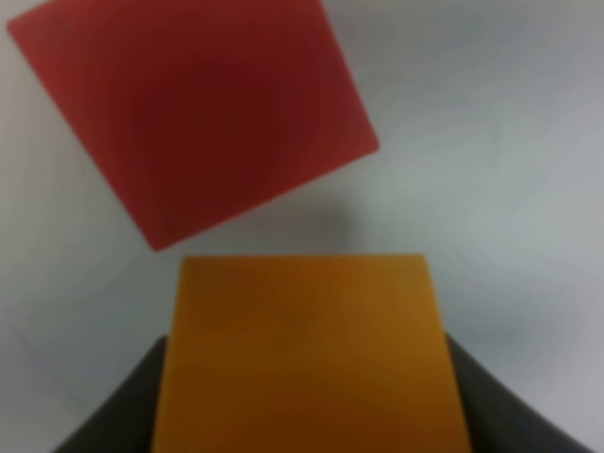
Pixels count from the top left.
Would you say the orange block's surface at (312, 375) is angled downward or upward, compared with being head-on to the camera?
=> Upward.
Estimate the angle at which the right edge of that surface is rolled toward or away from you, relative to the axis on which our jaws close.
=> 2° away from me.
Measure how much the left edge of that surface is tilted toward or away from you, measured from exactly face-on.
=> 5° toward me.
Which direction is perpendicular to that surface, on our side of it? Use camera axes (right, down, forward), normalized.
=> (0.08, -0.43, -0.90)
